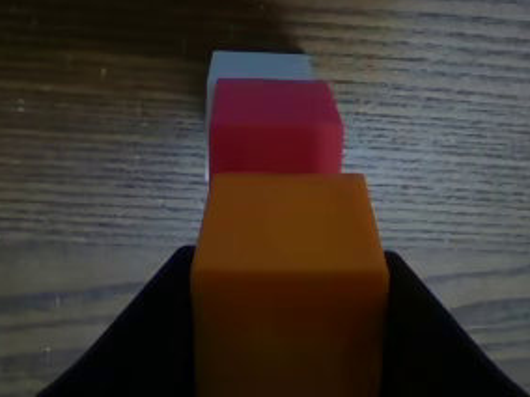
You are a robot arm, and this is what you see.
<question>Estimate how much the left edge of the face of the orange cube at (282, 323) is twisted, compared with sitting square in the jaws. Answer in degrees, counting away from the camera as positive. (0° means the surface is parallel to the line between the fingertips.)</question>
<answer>-8</answer>
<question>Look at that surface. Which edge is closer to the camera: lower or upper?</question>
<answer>the upper edge</answer>
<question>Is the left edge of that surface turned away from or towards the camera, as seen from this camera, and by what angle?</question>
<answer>6 degrees towards the camera</answer>
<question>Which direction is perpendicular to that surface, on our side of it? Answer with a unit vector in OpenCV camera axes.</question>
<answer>(0.05, 0.41, -0.91)</answer>
